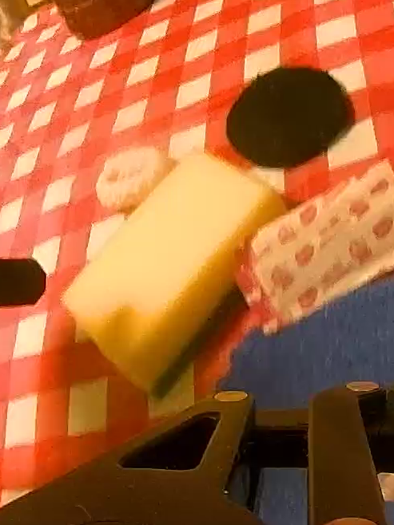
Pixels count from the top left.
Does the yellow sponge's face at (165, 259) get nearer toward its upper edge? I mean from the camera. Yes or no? no
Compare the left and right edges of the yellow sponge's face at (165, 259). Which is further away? the left edge
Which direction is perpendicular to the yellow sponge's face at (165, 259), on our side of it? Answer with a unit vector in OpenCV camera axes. (-0.48, -0.53, -0.70)
